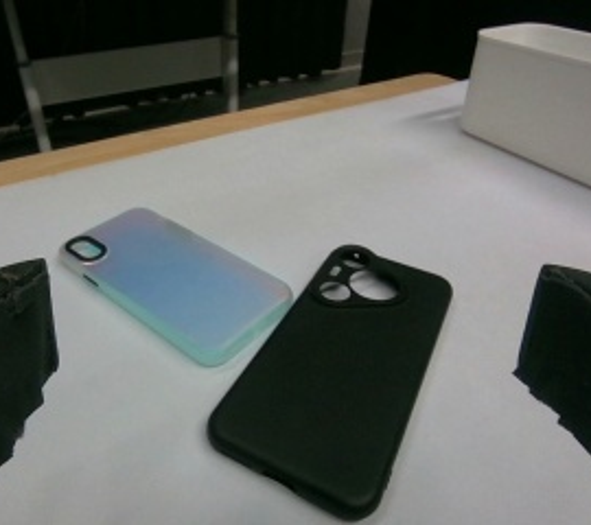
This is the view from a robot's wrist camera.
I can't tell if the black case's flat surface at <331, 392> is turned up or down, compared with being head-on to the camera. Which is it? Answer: up
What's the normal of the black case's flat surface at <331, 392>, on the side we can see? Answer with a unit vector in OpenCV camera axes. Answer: x=0.09, y=-0.79, z=-0.60
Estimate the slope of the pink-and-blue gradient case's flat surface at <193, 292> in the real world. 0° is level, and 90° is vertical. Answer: 3 degrees
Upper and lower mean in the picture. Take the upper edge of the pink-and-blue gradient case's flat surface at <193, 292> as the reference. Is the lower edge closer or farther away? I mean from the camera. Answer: closer
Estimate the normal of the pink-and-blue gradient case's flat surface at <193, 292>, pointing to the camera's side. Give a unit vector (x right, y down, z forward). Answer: x=0.11, y=-0.77, z=-0.63
